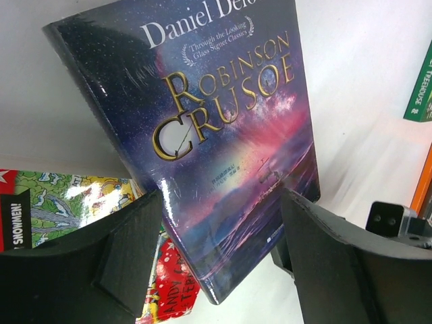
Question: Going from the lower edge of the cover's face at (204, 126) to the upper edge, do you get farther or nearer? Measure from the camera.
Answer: Nearer

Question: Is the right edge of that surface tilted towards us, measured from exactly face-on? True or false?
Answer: False

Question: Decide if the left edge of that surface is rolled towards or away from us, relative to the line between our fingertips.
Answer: Towards

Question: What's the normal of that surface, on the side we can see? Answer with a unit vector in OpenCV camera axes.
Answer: [0.59, 0.25, -0.77]

